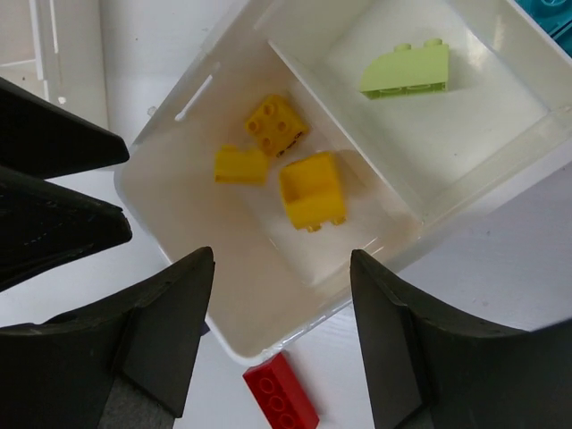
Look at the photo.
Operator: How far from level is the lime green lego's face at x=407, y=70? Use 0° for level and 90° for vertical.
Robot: 1 degree
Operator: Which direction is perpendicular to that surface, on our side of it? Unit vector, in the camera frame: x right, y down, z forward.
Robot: (-0.44, 0.15, -0.89)
